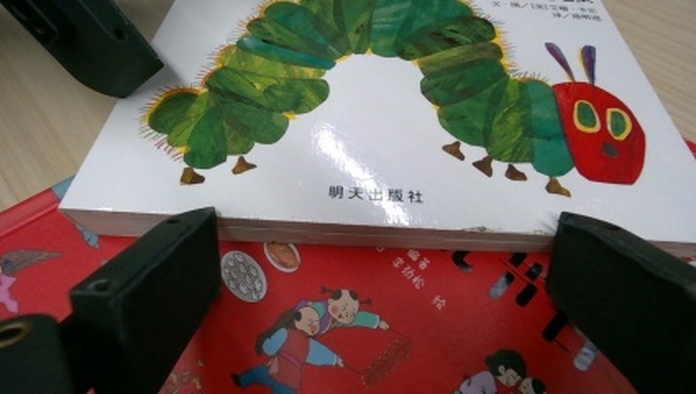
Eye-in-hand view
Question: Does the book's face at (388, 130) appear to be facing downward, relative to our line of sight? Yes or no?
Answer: no

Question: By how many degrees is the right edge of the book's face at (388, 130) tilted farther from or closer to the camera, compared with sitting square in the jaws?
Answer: 1° farther from the camera

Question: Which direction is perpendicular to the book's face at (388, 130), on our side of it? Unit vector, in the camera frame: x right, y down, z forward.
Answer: x=0.03, y=-0.52, z=-0.85

